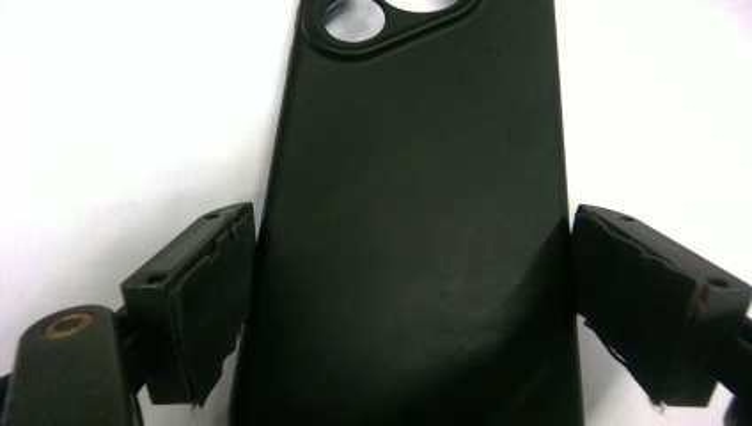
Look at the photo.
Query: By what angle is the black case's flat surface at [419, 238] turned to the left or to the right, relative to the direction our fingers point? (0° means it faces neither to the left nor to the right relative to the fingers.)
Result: 4 deg to the left
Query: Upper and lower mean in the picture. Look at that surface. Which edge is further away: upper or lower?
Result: The upper edge
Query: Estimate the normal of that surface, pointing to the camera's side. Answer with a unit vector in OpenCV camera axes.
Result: [-0.06, -0.28, -0.96]
